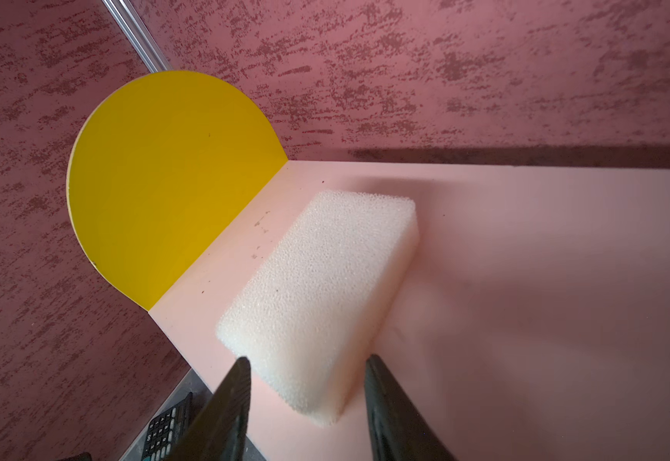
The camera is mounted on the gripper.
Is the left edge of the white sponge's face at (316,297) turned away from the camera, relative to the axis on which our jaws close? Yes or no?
Yes
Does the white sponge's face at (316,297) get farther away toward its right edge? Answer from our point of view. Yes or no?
No
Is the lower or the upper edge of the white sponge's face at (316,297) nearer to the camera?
Lower
